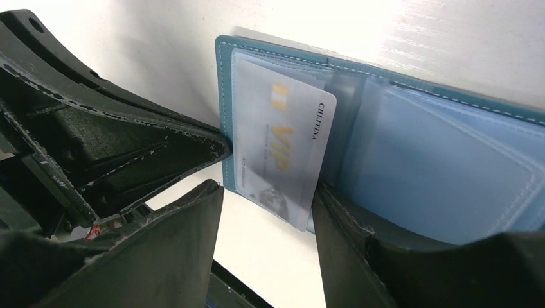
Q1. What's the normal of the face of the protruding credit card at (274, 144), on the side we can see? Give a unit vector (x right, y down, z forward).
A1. [-0.58, 0.38, -0.72]

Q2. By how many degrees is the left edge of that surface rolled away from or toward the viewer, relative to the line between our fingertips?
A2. away by 36 degrees

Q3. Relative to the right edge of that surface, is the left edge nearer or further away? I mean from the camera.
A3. further away

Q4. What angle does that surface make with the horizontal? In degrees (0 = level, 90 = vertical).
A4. 3 degrees

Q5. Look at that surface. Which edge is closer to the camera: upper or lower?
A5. upper

